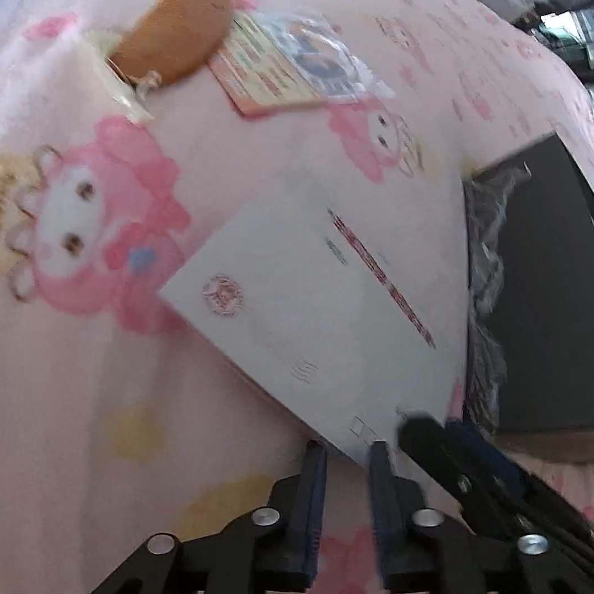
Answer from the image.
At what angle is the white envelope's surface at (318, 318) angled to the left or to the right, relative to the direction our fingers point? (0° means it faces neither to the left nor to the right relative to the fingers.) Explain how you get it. Normal (right, down, forward): (0.54, -0.26, -0.80)
Fingers: (0.12, -0.07, 0.99)
Result: right by 42°
